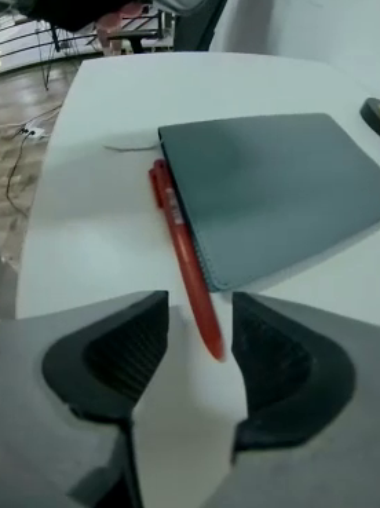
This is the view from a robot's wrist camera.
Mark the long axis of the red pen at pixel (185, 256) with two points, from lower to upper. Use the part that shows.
(222, 359) and (155, 160)
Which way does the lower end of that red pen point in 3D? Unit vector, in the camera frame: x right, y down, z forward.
(0.31, 0.90, -0.30)
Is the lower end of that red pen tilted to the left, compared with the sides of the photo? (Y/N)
N
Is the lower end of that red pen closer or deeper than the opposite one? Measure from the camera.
closer
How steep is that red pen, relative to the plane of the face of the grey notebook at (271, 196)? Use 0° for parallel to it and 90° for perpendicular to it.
0°
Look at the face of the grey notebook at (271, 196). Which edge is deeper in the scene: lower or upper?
upper
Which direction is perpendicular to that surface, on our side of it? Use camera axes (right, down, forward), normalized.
(0.03, -0.33, -0.94)
